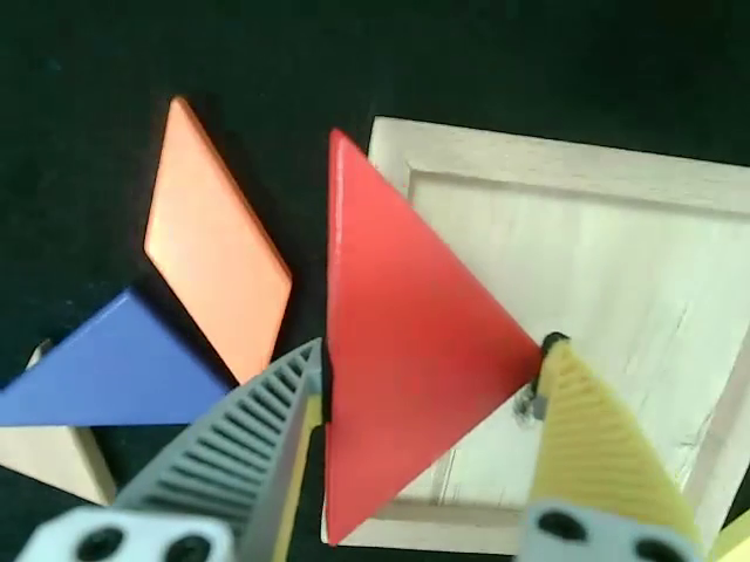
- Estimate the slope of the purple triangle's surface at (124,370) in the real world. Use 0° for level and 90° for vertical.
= 5 deg.
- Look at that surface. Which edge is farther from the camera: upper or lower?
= Lower.
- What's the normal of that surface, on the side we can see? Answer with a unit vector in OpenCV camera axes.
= (0.15, 0.29, -0.95)
